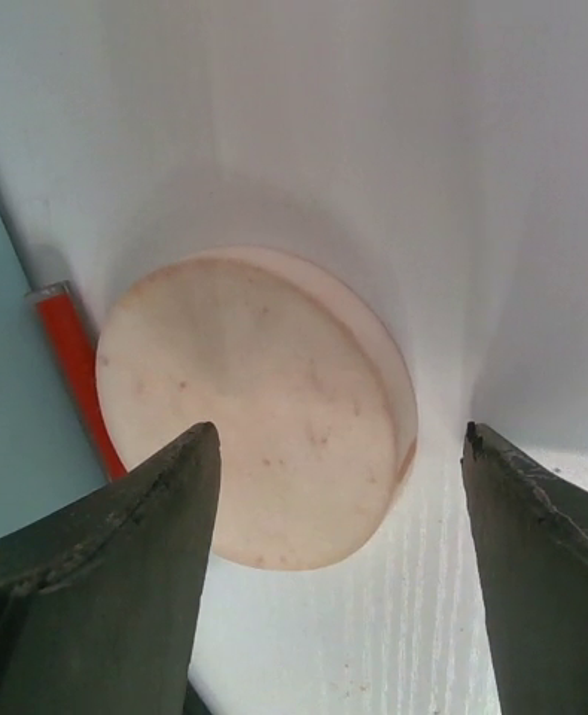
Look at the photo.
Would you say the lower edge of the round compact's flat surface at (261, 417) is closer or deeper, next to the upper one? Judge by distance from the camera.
Deeper
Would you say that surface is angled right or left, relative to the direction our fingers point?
Left
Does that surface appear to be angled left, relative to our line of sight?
Yep
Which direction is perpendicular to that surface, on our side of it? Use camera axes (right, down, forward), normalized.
x=-0.45, y=0.36, z=-0.82
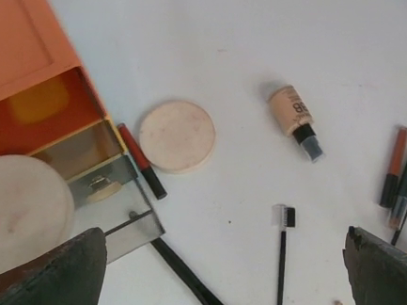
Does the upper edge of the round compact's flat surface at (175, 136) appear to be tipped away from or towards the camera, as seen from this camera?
Away
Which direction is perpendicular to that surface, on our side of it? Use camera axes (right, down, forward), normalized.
x=-0.02, y=-0.40, z=-0.92
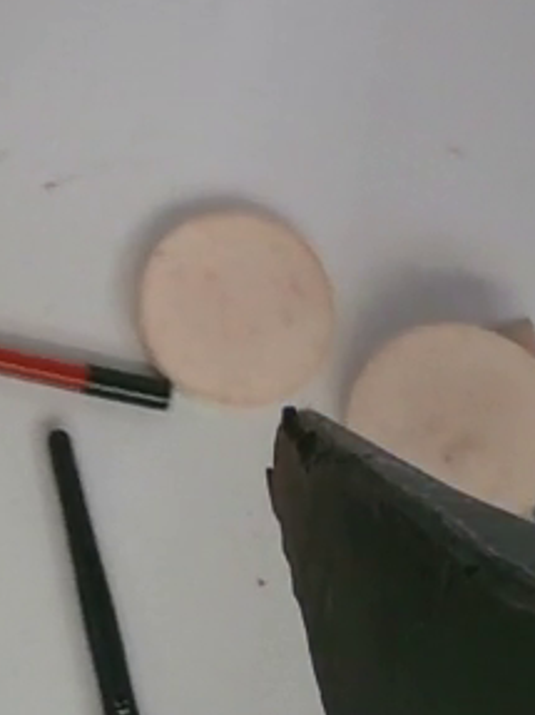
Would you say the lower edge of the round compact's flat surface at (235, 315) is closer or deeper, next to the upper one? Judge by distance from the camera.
Closer
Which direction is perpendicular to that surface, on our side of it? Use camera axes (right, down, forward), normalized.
x=0.37, y=-0.17, z=-0.91
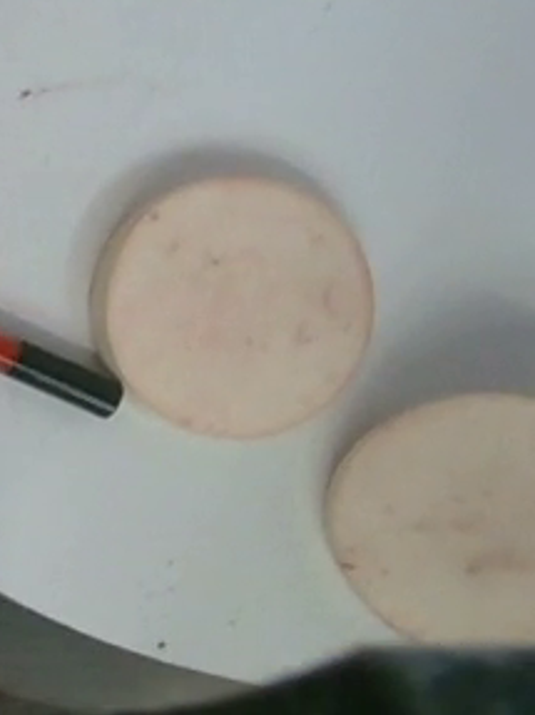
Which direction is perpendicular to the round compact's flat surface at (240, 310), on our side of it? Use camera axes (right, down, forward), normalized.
x=0.53, y=0.05, z=-0.84
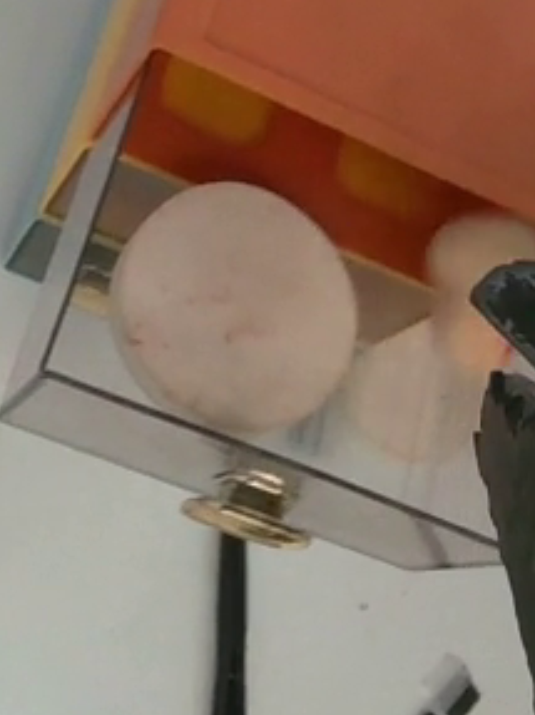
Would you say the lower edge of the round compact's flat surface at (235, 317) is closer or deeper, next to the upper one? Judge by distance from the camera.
Closer
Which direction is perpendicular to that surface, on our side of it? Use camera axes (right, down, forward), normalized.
x=0.41, y=-0.23, z=-0.88
